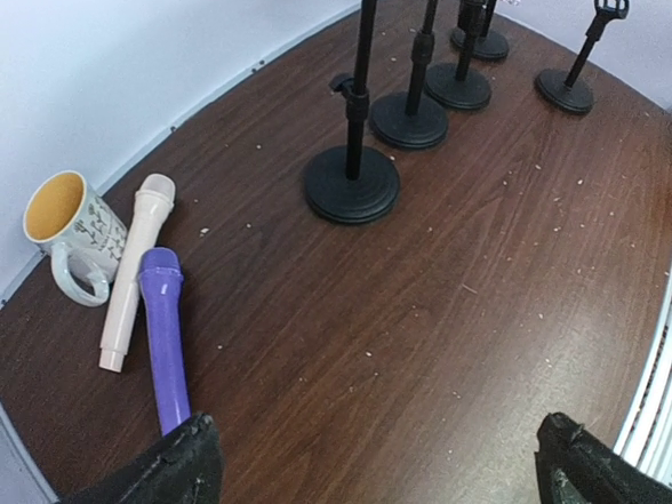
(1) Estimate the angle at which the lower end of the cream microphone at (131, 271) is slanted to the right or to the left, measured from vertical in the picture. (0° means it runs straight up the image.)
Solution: to the left by 15 degrees
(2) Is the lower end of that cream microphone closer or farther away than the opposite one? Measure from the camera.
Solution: closer
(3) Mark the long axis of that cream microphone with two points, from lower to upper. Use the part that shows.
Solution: (109, 370) and (162, 175)
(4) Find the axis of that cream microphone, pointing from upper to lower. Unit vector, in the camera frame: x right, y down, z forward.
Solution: (-0.10, 0.92, -0.39)
